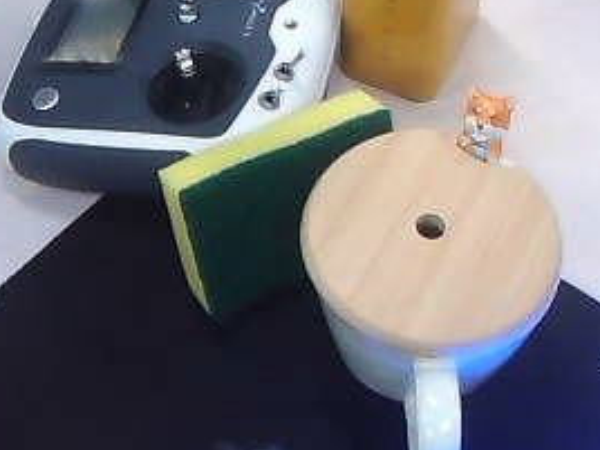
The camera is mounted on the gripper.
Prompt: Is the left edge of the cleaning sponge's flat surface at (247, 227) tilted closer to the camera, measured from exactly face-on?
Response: yes

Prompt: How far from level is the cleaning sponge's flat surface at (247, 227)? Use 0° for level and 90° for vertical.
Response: 70 deg

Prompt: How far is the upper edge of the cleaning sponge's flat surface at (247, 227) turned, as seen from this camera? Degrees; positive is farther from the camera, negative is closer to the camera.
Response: -34

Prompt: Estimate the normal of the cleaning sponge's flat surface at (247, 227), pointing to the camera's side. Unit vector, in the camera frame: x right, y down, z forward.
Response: x=0.43, y=0.51, z=-0.75

